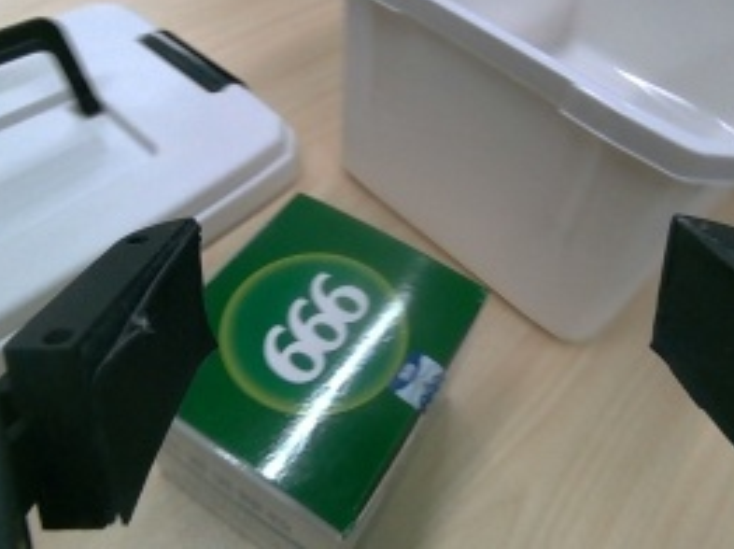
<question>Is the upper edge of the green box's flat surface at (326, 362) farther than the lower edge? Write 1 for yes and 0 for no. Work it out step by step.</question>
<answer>Normal (right, down, forward): [0.08, -0.58, -0.81]
Result: 1</answer>
